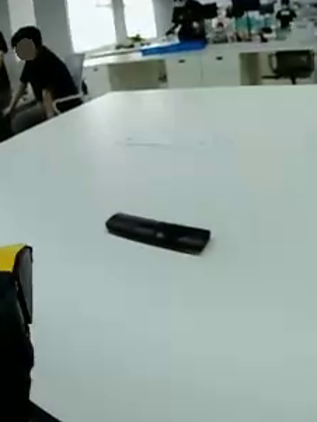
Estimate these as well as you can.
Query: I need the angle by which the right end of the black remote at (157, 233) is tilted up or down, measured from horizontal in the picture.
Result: Down by 12°
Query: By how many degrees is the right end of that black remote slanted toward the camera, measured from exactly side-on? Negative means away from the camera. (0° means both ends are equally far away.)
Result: 29
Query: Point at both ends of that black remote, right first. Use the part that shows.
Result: (208, 243) and (107, 221)
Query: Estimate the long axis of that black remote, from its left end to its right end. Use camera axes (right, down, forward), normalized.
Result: [0.86, 0.15, -0.49]
